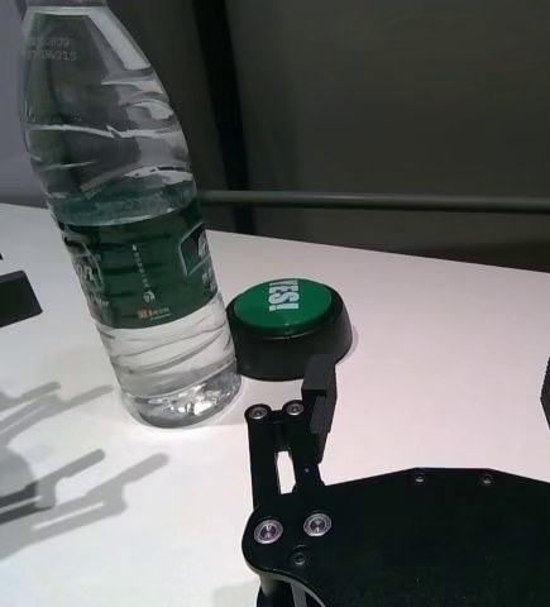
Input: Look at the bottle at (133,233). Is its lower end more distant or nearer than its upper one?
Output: more distant
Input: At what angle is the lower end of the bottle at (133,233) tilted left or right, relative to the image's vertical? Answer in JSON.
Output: {"direction": "right", "degrees": 18}
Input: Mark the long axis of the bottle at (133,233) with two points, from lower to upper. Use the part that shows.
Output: (194,422) and (58,0)
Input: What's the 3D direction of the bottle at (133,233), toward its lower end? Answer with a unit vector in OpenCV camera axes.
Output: [0.15, 0.87, 0.46]
